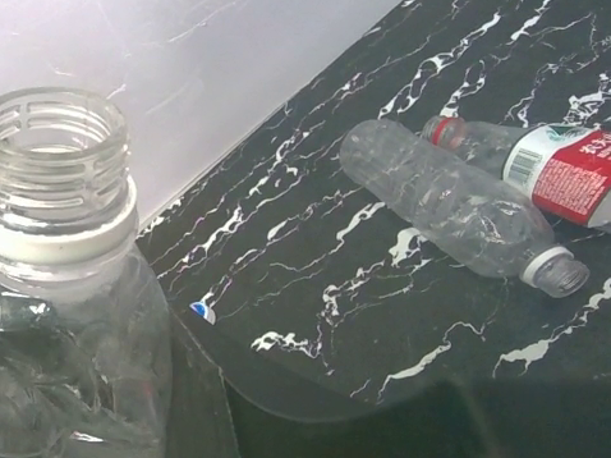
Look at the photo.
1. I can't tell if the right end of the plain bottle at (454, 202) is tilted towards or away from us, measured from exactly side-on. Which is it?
Towards us.
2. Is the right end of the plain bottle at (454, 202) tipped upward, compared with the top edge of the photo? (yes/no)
No.
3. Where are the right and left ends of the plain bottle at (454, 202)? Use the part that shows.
(578, 288) and (351, 130)
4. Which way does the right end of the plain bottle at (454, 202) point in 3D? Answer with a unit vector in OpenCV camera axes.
[0.56, 0.60, -0.58]
